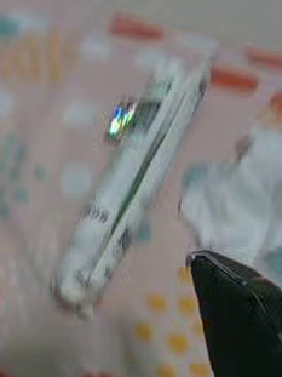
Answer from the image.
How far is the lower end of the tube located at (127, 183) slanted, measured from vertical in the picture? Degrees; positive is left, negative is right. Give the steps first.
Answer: Ends: lower (67, 306); upper (189, 53)
Result: 26
